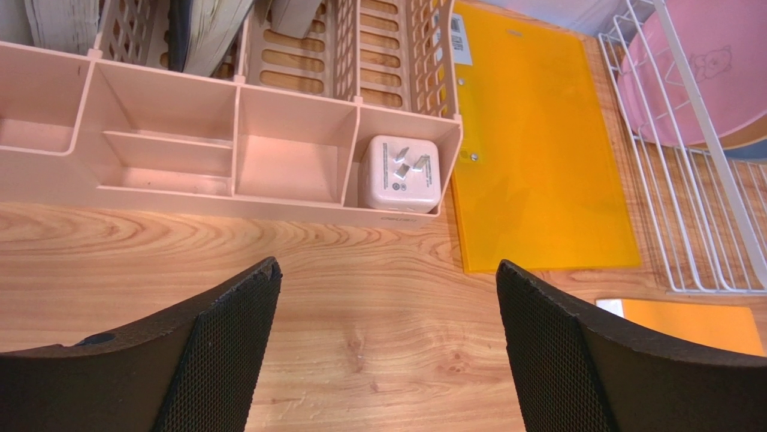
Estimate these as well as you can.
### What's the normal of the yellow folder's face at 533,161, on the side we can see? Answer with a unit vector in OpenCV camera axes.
x=0.38, y=-0.29, z=-0.88

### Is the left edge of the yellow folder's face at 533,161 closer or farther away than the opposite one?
closer

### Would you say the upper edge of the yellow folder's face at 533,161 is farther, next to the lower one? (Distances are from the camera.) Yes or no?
yes

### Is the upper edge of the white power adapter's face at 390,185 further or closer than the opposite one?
further

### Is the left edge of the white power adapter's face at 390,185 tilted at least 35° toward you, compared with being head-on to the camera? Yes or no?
no

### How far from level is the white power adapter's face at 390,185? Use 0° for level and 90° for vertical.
5°

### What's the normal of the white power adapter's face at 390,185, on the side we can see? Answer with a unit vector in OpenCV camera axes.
x=0.24, y=-0.25, z=-0.94

